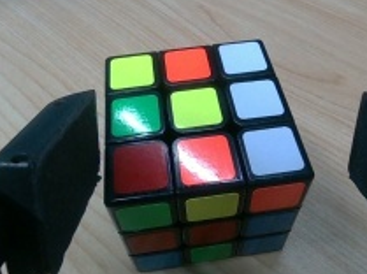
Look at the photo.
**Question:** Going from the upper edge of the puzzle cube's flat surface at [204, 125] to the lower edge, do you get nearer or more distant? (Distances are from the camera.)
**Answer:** nearer

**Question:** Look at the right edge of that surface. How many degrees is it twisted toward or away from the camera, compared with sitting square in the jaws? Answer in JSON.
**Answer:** {"direction": "toward", "degrees": 3}

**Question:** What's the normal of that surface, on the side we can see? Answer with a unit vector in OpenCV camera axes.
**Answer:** (-0.05, -0.52, -0.85)

